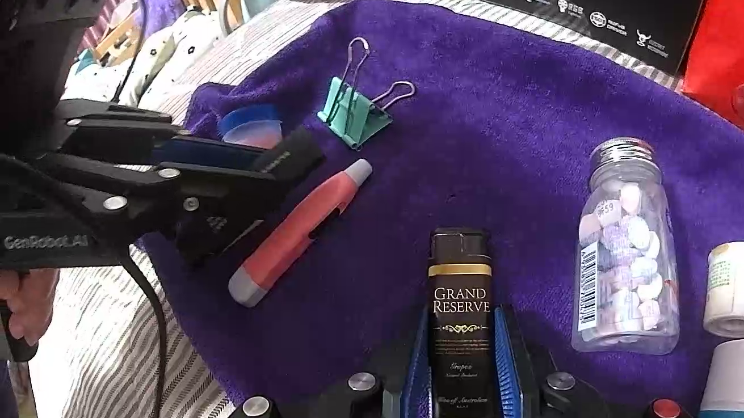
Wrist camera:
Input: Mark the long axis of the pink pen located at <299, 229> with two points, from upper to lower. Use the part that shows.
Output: <367, 160> and <236, 301>
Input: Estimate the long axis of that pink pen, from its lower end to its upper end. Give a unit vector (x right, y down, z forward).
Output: (0.69, -0.70, 0.19)
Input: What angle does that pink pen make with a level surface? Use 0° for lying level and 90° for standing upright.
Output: 0 degrees.
